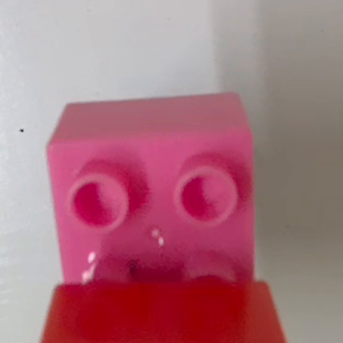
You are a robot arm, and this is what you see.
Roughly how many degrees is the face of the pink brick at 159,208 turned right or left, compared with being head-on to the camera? 1 degree right
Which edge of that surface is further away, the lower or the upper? the lower edge
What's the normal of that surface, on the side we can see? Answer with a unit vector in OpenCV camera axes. [0.04, 0.25, -0.97]
